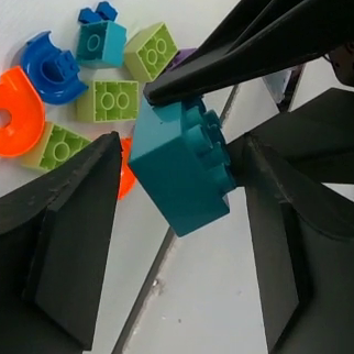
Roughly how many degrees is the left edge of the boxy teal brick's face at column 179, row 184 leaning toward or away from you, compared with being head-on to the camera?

0°.

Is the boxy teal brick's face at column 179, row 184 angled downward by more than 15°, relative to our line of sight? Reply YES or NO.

YES

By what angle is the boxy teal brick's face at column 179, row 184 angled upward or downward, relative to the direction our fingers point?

30° up.

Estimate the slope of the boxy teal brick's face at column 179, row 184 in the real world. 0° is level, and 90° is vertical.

55°.

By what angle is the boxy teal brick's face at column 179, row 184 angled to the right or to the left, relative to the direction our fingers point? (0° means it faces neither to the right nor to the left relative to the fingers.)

3° right.

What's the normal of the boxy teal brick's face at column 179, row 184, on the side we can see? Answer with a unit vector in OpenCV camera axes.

[0.00, 0.51, -0.86]

